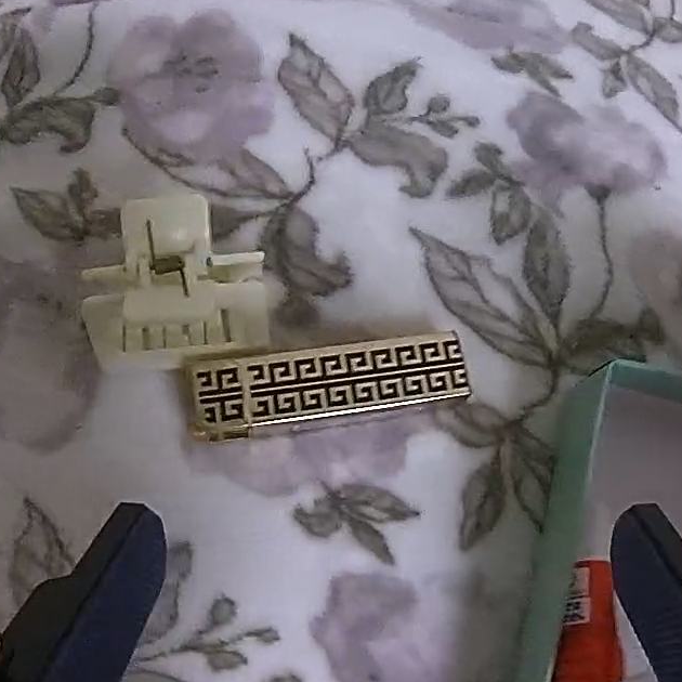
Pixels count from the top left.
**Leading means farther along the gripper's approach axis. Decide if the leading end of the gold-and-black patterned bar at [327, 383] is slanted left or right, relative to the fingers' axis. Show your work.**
Ends: right [467, 358]; left [188, 407]
Axis, left to right (right, down, forward): (0.97, -0.16, 0.18)
Fingers: (0.05, -0.27, 0.96)
Result: right

